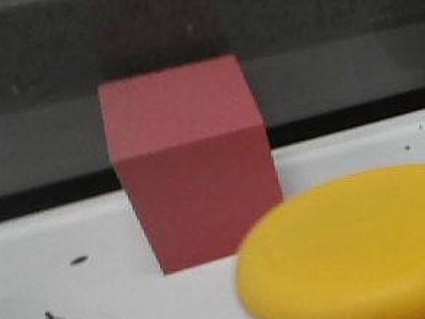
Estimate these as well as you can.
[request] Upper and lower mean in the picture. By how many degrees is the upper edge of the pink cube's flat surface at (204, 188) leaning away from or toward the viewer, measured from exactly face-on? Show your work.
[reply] Normal (right, down, forward): x=0.15, y=0.53, z=-0.84
Result: toward by 34°
